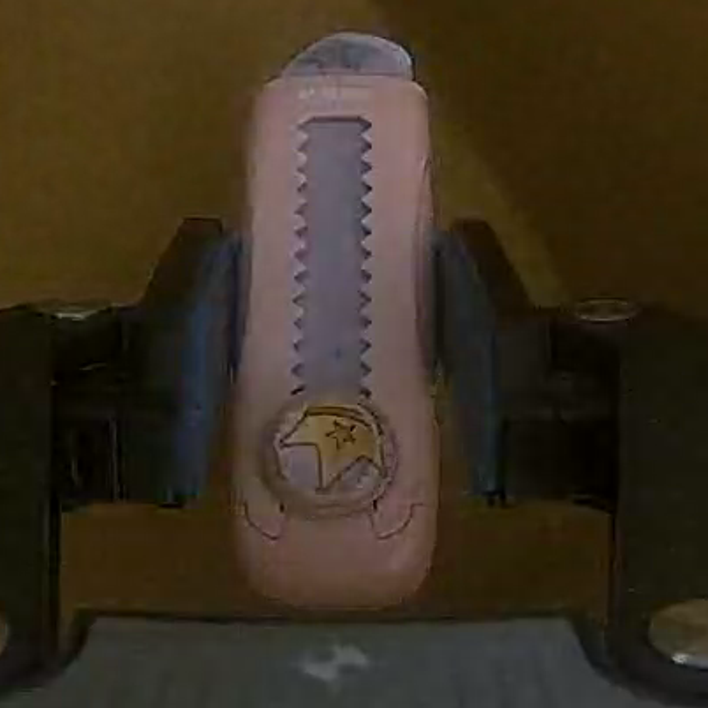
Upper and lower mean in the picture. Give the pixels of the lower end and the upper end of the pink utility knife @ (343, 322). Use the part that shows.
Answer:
(324, 609) and (360, 34)
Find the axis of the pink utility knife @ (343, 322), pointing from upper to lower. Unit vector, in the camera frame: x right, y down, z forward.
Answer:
x=-0.05, y=0.94, z=-0.34
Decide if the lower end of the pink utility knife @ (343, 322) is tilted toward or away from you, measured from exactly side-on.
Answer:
toward
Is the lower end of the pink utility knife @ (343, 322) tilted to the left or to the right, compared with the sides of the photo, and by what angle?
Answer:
left by 4 degrees
